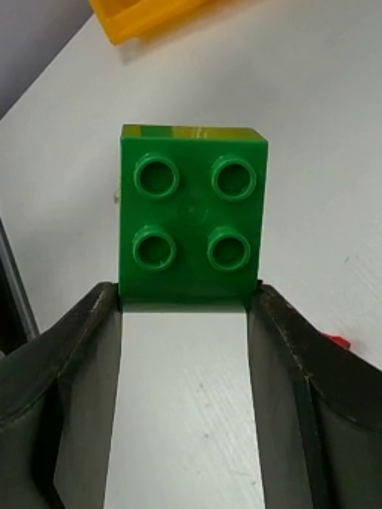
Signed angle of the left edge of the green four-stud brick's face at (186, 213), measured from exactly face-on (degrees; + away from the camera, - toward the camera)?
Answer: -2
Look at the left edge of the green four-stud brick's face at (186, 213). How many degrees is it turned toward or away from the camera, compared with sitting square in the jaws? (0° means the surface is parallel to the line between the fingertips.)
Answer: 2° toward
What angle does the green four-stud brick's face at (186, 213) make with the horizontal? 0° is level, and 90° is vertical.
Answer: 54°
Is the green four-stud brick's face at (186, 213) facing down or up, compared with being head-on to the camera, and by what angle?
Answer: 14° down
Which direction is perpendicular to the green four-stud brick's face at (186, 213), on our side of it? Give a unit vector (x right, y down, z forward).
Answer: (0.04, 0.30, -0.95)
